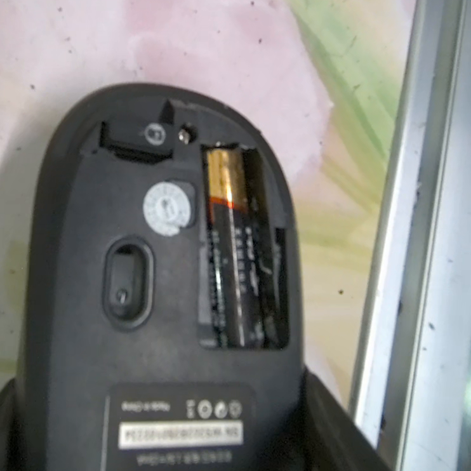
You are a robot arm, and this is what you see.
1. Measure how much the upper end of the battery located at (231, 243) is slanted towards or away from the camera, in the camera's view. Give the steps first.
Ends: upper (224, 146); lower (238, 348)
Axis, lower to upper (right, down, forward): (-0.07, -0.98, 0.21)
Result: 12° away.
